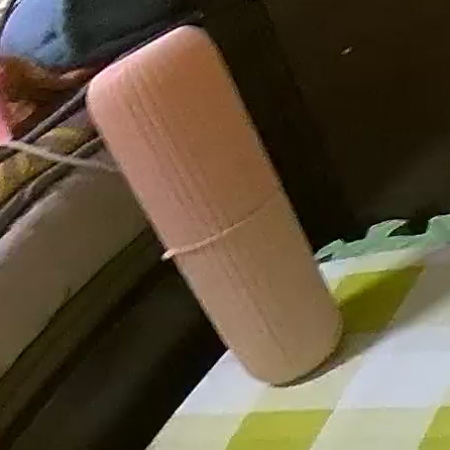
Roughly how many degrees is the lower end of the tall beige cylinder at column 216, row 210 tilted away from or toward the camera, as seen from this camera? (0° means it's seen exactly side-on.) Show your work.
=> Ends: lower column 308, row 372; upper column 131, row 52
Axis, upper to lower (right, down, forward): [0.48, 0.83, 0.29]
Result: 16° away from the camera.
